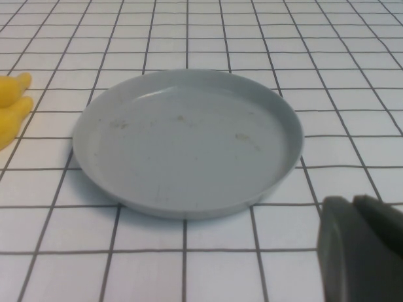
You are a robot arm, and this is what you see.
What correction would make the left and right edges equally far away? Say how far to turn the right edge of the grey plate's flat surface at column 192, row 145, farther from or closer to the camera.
turn it farther from the camera by 1 deg

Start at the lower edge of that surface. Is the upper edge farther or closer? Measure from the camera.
farther

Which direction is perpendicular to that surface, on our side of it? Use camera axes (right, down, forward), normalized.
[0.01, -0.76, -0.66]

